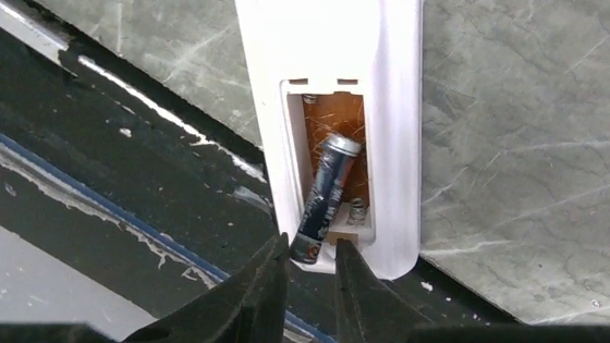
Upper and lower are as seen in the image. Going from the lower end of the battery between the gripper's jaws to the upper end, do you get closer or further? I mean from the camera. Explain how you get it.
Ends: upper (345,136); lower (301,262)
Axis, lower to upper (right, down, forward): (0.30, -0.90, -0.32)
Result: closer
